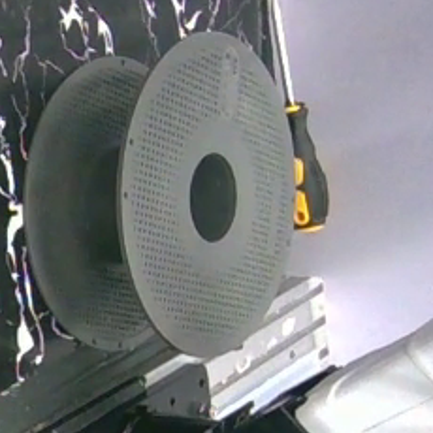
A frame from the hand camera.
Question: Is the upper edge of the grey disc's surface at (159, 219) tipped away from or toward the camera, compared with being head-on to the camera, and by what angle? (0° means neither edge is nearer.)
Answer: 4° away from the camera

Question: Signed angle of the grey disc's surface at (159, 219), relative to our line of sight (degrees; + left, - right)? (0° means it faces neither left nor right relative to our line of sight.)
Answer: -60

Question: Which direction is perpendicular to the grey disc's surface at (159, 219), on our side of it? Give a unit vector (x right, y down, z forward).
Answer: x=0.89, y=-0.04, z=-0.46

